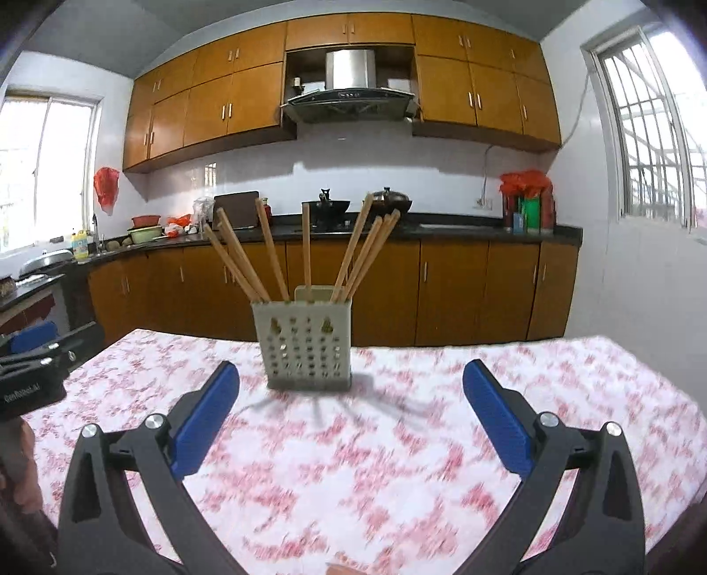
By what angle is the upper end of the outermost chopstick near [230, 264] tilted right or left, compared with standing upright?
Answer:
29 degrees left.
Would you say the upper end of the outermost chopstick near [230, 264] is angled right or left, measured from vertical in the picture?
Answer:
Left.
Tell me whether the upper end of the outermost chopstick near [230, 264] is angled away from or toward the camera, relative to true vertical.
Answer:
Toward.
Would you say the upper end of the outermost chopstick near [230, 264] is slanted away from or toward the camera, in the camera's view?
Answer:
Toward.
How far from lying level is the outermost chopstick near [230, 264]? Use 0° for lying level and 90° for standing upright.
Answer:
60 degrees.
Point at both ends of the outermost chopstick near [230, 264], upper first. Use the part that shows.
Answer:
[204, 225] and [257, 302]
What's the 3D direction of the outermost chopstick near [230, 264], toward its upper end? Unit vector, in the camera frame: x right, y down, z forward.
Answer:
x=-0.37, y=-0.75, z=-0.56
